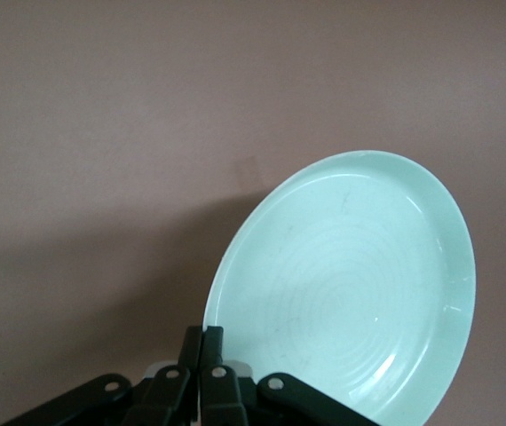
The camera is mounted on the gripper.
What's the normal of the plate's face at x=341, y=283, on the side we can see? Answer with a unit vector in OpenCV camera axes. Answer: x=0.42, y=0.14, z=-0.90
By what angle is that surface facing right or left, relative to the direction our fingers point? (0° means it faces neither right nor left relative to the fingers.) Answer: right by 20°
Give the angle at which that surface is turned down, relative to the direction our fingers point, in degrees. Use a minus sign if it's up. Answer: 5
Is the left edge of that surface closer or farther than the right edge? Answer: closer
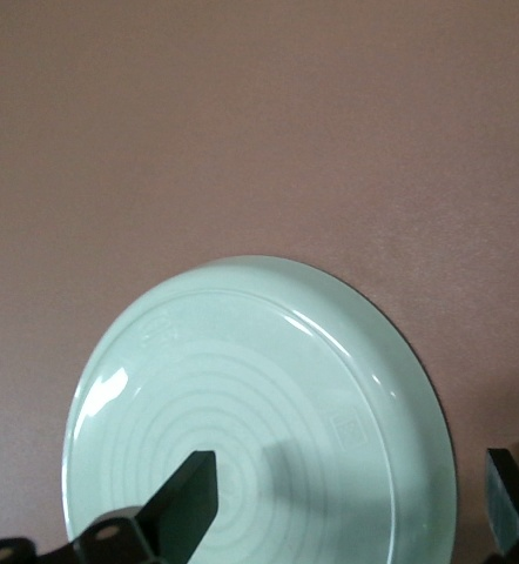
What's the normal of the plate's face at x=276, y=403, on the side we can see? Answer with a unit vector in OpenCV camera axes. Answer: x=-0.55, y=-0.05, z=-0.83
